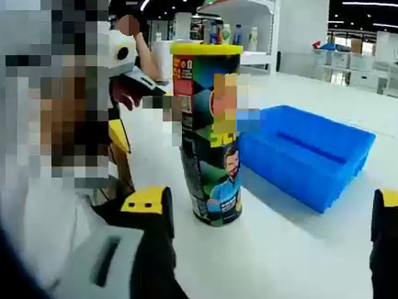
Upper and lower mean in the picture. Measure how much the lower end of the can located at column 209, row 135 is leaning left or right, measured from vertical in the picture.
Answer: Right by 3 deg
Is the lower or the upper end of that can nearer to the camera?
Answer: Upper
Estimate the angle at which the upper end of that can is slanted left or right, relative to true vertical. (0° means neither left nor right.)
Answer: Right by 1 deg
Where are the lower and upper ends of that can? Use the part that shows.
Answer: column 219, row 225 and column 208, row 43
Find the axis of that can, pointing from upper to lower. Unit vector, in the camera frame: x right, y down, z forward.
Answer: [0.07, 0.87, 0.49]
